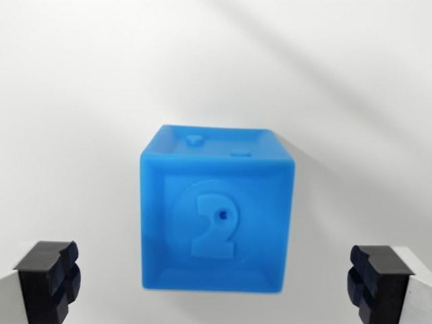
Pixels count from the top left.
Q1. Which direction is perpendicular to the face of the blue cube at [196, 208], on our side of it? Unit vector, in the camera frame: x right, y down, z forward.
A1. (-0.02, 0.22, -0.98)

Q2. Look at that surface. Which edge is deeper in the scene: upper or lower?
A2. lower

